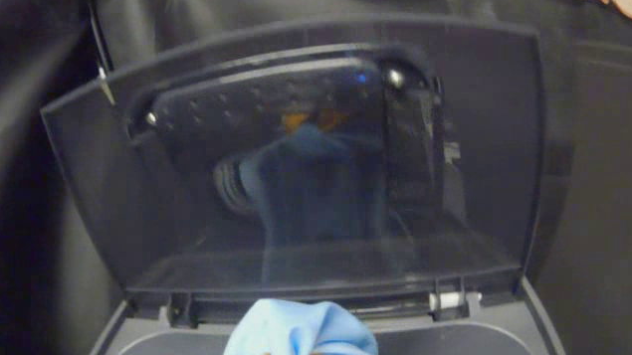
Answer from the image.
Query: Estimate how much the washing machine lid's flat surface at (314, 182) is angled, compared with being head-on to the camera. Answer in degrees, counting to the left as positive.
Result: 4
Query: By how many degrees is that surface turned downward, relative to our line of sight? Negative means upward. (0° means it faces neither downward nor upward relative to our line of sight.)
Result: 22
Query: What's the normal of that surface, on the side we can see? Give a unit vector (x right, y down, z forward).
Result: [-0.06, 0.36, -0.93]
